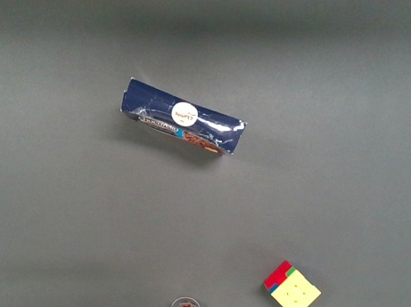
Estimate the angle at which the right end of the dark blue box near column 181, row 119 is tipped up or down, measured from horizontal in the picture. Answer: 22 degrees down.
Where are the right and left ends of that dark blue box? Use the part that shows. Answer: column 238, row 142 and column 123, row 96
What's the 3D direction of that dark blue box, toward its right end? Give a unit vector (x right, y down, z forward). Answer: x=0.93, y=0.37, z=0.02
